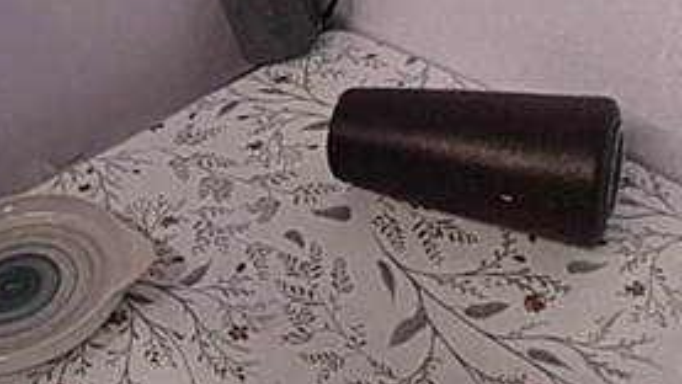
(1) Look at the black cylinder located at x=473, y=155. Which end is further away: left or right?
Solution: the left end
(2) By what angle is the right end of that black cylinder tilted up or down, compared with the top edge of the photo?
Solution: 9° down
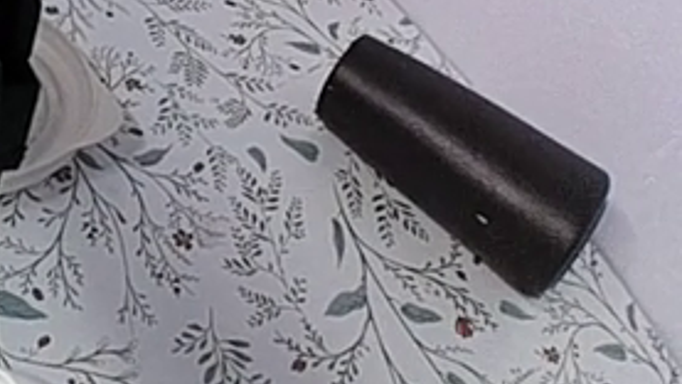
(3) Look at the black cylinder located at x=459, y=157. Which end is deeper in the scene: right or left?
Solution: the left end
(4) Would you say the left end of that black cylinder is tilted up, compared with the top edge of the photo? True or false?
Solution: true
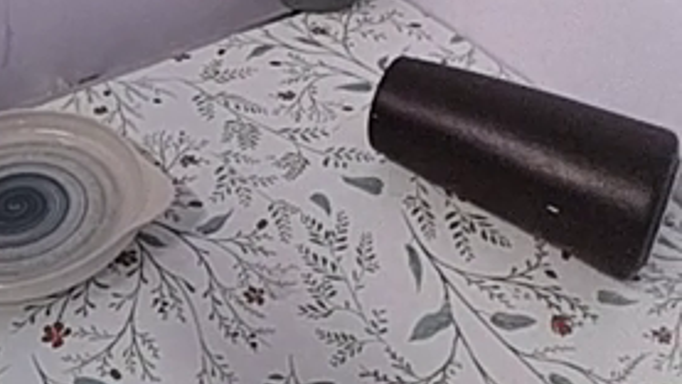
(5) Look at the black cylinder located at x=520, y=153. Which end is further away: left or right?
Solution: the left end
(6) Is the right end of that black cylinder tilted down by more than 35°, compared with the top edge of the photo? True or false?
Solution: false
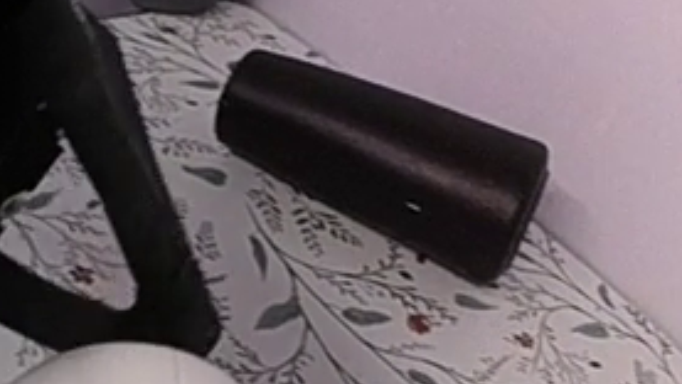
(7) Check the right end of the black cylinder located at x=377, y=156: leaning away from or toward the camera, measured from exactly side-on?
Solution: toward the camera
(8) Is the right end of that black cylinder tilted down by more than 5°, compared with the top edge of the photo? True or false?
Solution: true
